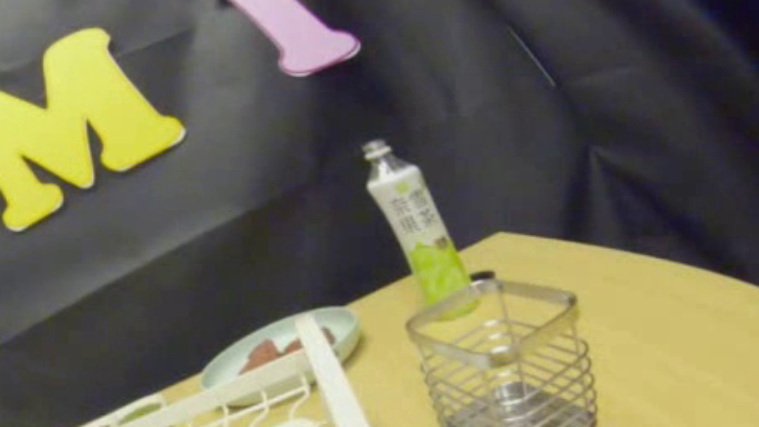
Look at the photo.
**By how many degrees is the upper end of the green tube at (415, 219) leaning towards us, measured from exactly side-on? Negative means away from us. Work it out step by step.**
Ends: upper (372, 141); lower (450, 299)
Axis, lower to upper (right, down, forward): [-0.39, -0.92, -0.01]
Result: 3

